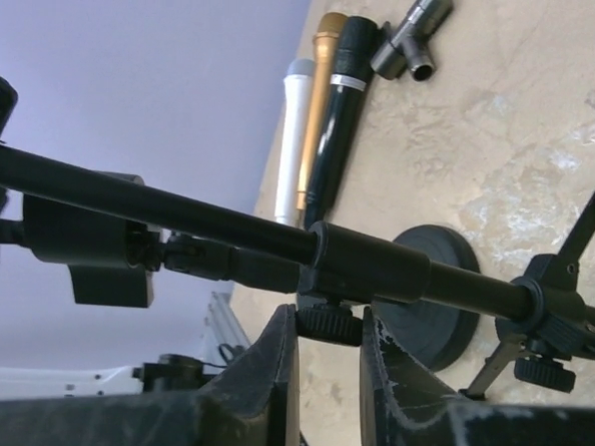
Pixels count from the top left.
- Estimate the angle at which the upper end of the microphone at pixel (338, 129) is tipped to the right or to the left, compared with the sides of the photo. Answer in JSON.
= {"direction": "right", "degrees": 14}
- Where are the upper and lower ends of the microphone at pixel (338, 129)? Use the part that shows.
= (365, 17) and (314, 230)
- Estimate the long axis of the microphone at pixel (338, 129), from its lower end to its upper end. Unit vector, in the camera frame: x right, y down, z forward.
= (0.22, -0.96, -0.18)
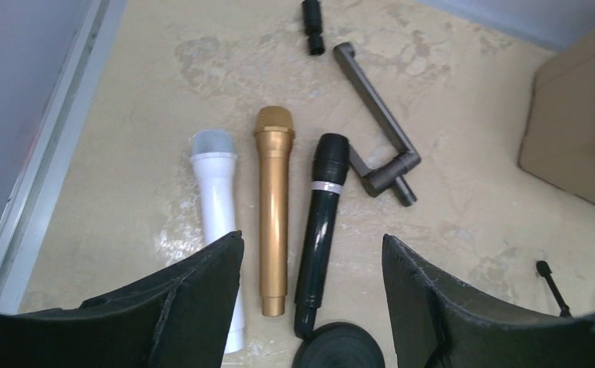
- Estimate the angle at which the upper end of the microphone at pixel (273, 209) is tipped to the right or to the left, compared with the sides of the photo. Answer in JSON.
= {"direction": "none", "degrees": 0}
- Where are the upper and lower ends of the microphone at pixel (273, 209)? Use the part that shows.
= (274, 106) and (272, 316)
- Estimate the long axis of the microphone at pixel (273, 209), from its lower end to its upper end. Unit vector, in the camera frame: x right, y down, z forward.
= (0.00, -0.99, 0.12)
